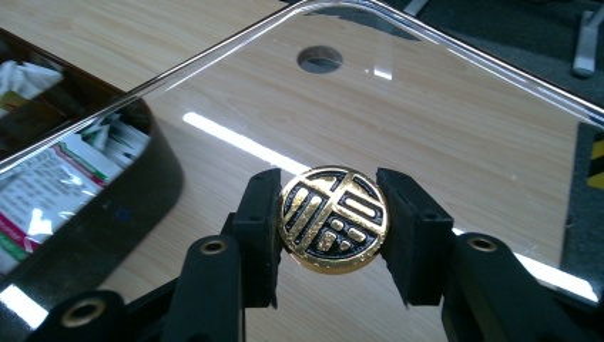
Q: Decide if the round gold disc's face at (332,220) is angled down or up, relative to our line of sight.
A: up
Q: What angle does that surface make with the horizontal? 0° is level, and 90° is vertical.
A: 7°
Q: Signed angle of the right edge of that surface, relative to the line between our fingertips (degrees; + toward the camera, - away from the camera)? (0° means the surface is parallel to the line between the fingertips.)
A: 5
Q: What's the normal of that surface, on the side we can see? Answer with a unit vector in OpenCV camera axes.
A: (-0.08, -0.48, -0.87)
